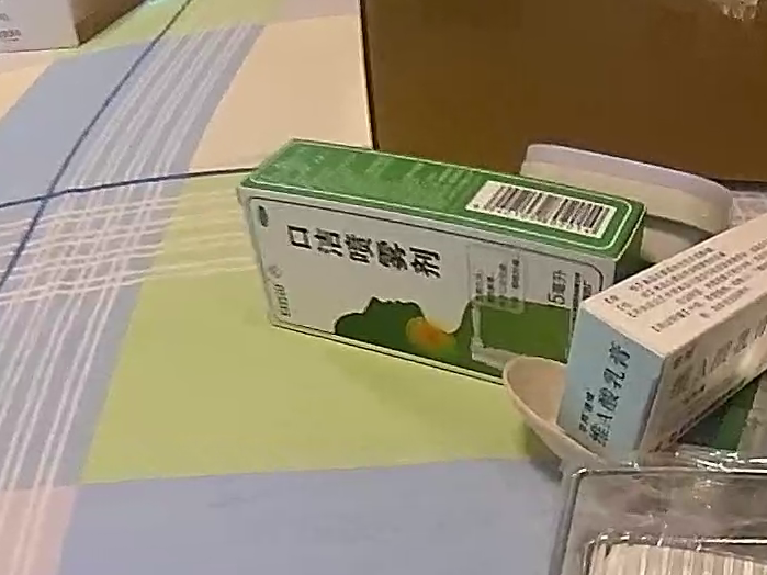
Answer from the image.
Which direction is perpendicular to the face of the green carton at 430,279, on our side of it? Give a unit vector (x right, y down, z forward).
x=-0.45, y=0.57, z=-0.68
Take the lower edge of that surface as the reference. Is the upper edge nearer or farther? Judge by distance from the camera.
nearer
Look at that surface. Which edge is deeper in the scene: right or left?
left
